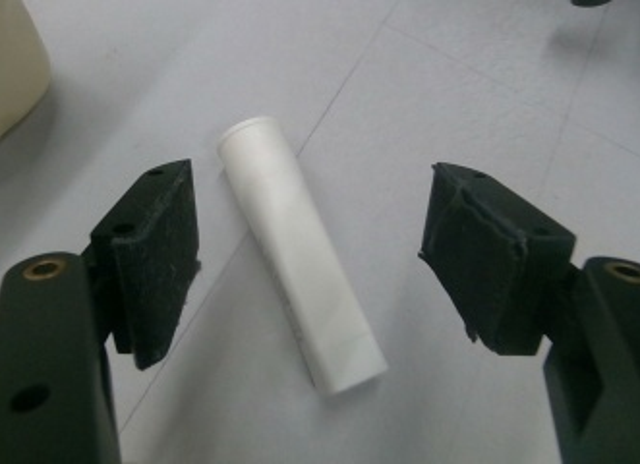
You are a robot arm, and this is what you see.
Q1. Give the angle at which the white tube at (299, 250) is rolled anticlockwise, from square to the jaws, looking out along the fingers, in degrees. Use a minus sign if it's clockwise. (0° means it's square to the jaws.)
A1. 28

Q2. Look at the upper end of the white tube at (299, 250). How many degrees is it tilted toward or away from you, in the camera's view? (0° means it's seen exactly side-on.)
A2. Away from me by 14°.

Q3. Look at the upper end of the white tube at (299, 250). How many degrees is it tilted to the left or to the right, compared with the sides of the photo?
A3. To the left by 25°.

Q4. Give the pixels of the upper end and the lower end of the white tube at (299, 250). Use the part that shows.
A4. (240, 123) and (359, 382)

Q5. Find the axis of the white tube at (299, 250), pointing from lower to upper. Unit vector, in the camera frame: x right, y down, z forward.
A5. [-0.42, -0.88, 0.23]

